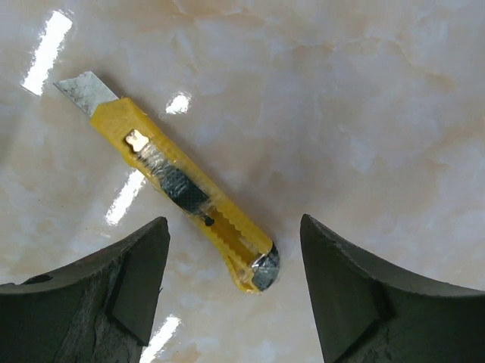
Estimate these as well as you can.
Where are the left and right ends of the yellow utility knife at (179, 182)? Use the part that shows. (68, 72) and (277, 277)
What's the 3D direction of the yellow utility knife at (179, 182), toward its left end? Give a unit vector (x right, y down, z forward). x=-0.67, y=-0.71, z=-0.22
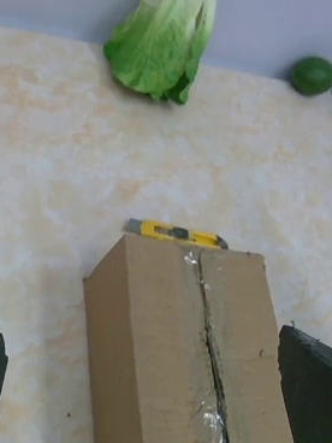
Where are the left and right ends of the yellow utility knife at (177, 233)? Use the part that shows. (126, 223) and (228, 243)
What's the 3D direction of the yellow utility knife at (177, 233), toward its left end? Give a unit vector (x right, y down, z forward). x=-0.86, y=-0.18, z=-0.48
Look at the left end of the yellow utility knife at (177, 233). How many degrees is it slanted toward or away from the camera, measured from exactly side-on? Toward by 30°.
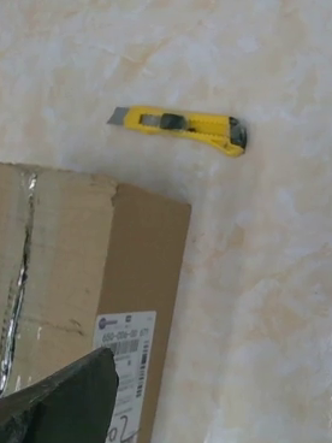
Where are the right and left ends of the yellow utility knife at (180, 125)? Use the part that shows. (247, 136) and (109, 113)
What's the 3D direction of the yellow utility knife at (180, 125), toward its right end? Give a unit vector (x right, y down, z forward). x=0.79, y=0.21, z=-0.58
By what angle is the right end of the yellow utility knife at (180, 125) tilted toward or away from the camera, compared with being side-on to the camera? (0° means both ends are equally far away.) Toward by 36°.
